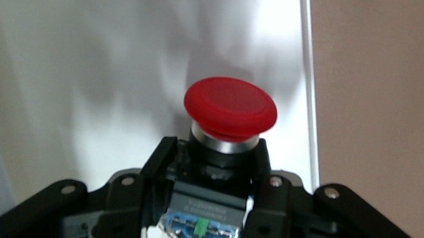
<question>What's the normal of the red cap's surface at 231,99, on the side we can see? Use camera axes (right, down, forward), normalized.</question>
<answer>[0.16, -0.75, -0.64]</answer>
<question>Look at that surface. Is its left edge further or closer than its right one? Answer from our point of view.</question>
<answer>Closer</answer>
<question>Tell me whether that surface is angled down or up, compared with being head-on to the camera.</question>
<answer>Up</answer>
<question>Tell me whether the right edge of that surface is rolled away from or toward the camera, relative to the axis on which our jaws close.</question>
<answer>Away</answer>
